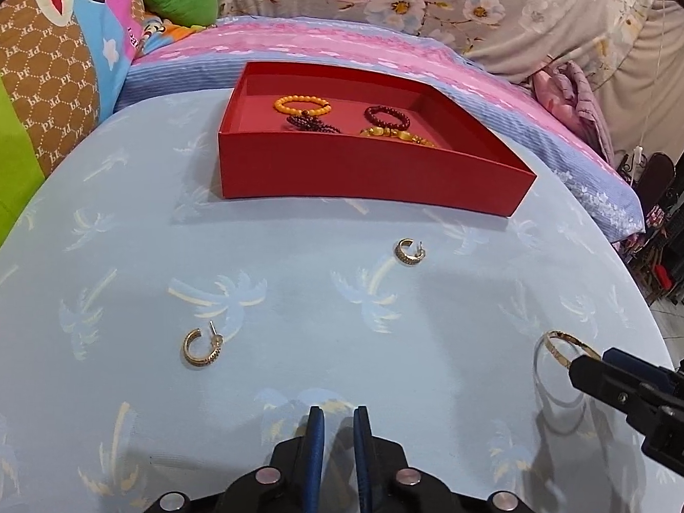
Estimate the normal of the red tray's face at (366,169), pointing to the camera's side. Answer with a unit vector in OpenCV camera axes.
[0.17, 0.75, -0.64]

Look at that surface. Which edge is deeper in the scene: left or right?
Right

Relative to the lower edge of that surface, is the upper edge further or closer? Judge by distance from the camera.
Closer

